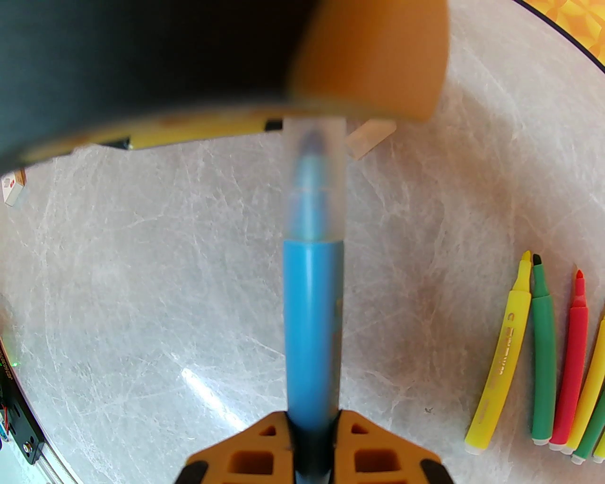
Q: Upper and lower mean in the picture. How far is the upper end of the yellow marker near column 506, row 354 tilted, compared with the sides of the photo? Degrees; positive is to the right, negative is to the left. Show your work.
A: Ends: upper column 526, row 250; lower column 470, row 453
Result: 15
